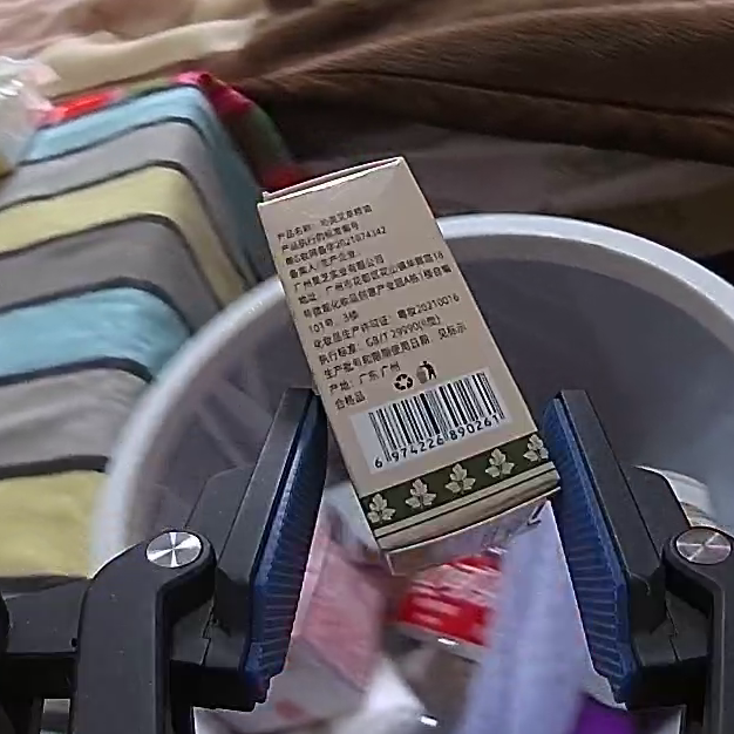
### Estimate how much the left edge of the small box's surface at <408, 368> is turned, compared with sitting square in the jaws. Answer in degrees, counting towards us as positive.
-1

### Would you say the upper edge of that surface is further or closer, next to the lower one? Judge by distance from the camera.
further

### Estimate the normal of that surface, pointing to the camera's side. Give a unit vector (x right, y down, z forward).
[-0.09, -0.37, -0.92]

